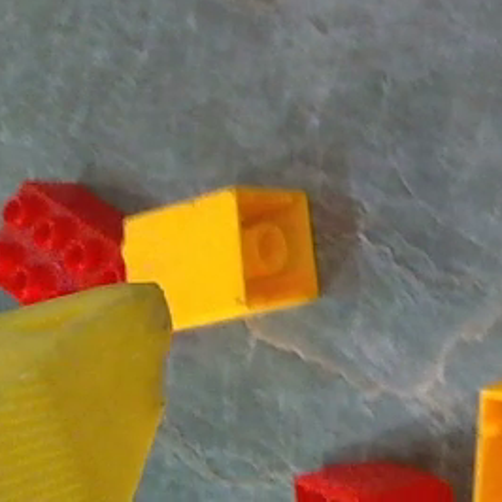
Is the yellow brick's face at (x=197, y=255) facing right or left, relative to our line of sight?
Left
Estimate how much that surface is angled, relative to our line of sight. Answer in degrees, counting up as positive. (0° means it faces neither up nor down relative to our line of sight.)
2
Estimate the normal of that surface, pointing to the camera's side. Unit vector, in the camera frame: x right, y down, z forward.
[-0.64, -0.02, -0.77]
